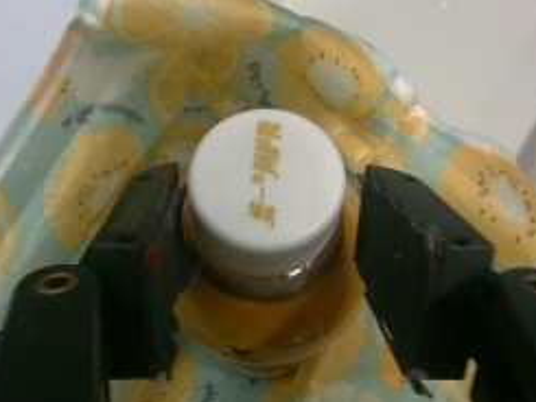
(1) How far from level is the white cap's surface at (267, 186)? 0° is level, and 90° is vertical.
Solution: 2°
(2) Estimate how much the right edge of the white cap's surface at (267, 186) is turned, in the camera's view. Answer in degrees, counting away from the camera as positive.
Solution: 2
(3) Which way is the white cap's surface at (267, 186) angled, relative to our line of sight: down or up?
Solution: Up
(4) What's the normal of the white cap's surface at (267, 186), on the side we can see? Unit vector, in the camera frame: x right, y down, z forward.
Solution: x=0.03, y=-0.39, z=-0.92
